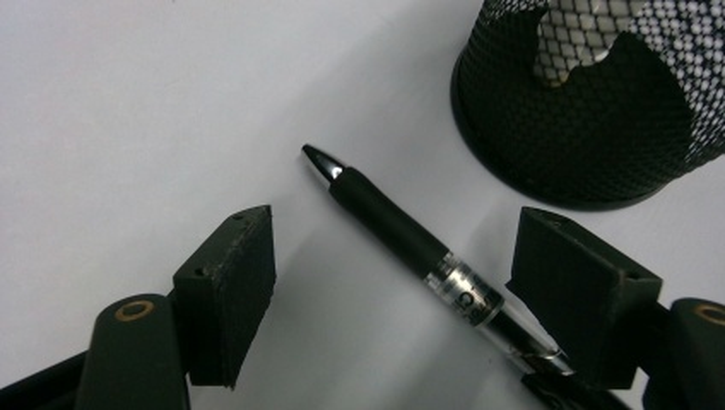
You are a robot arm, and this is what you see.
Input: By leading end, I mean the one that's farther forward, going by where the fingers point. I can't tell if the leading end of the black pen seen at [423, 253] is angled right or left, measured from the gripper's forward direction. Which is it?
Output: Left
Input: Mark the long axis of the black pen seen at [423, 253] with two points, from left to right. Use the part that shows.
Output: [306, 144] and [561, 384]
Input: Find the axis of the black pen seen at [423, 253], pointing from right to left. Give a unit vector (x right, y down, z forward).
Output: x=-0.71, y=-0.67, z=0.20
